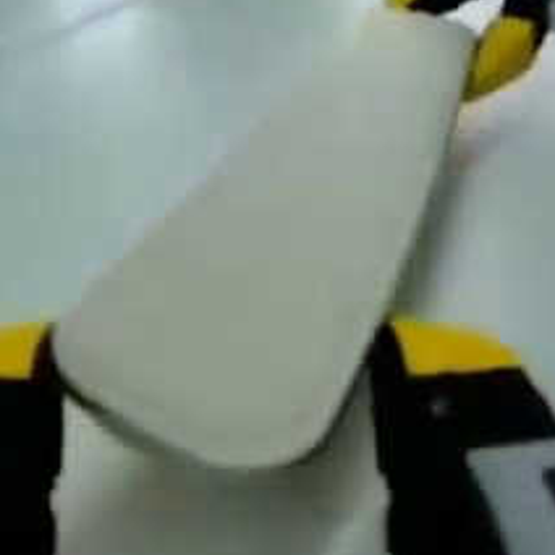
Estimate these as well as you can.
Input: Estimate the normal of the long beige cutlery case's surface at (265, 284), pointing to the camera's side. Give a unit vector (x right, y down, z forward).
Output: x=0.09, y=-0.68, z=-0.73
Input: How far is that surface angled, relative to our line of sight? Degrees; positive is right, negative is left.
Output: 6
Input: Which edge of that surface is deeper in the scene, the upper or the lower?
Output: upper
